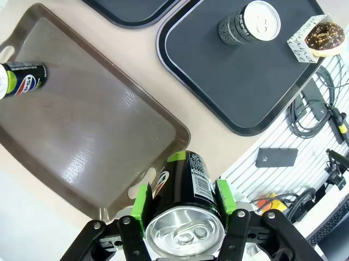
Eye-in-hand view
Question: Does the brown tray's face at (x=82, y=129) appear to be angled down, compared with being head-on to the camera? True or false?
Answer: True.

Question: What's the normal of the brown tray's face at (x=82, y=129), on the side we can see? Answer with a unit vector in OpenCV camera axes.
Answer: (0.08, 0.33, -0.94)

